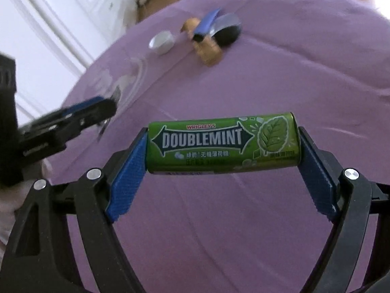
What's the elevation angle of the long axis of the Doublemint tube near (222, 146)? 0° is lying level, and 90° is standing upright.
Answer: 17°
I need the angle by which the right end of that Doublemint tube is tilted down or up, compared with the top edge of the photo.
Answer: up by 4°
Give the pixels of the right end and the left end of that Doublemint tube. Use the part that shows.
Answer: (301, 138) and (143, 149)
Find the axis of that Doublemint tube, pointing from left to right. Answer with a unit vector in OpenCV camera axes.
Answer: x=0.98, y=-0.05, z=-0.20
